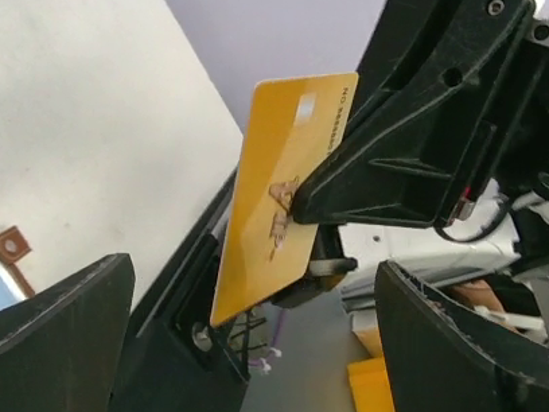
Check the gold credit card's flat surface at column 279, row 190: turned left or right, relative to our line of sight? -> right
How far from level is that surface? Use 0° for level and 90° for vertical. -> 44 degrees
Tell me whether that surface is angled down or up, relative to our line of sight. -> down
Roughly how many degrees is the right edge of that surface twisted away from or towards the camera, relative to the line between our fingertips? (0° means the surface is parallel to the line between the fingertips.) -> away from the camera by 48 degrees
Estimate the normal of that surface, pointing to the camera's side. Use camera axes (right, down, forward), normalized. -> [0.74, 0.41, -0.53]
